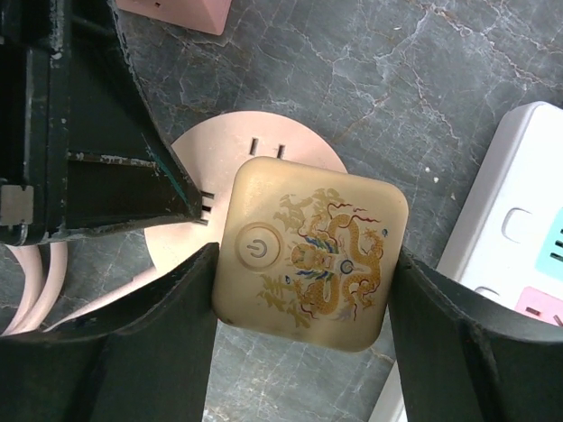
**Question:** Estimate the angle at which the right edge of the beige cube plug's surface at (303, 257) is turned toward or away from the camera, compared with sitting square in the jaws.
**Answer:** away from the camera by 1°

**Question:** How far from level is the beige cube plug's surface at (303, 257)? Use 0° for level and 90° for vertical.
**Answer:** 3°

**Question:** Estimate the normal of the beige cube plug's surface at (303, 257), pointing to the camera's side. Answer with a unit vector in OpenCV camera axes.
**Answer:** x=-0.06, y=0.00, z=-1.00

